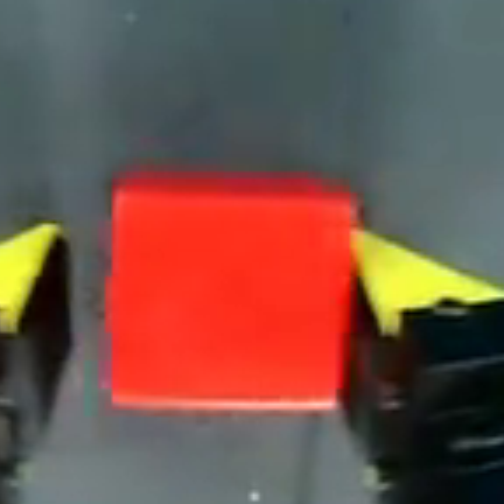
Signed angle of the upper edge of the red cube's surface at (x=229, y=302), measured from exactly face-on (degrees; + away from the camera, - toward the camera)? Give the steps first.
Normal (right, down, forward): (0.06, 0.21, -0.98)
Result: -16
